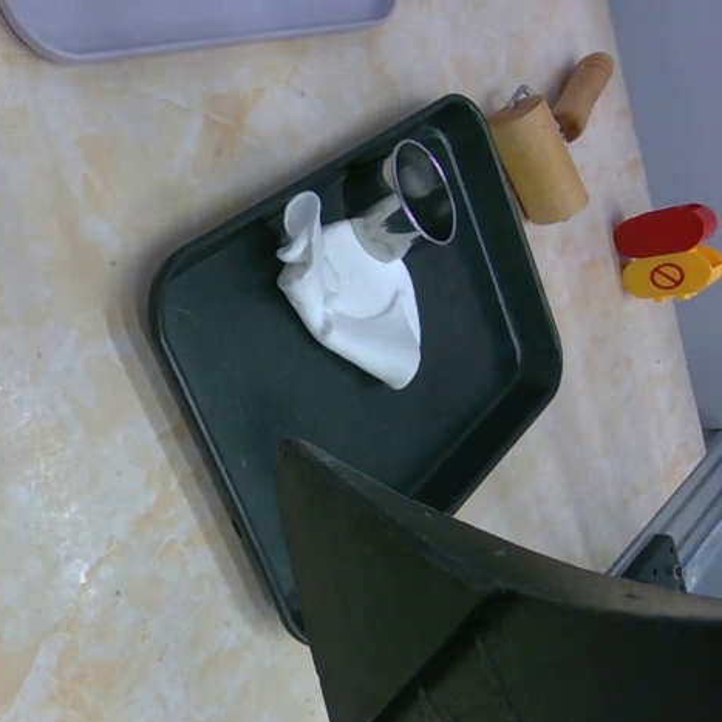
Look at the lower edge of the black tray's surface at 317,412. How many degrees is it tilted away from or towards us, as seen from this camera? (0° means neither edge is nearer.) 0°
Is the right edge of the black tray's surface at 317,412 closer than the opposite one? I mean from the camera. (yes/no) no
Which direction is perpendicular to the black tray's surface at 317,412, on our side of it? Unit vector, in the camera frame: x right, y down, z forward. (0.79, -0.06, -0.61)
